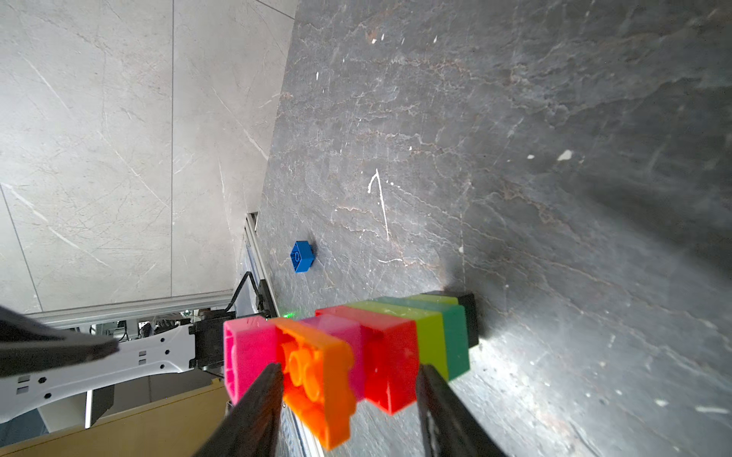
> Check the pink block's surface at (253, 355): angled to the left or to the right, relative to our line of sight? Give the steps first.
Normal (right, down, forward): (0.51, -0.19, -0.84)
Result: Right.
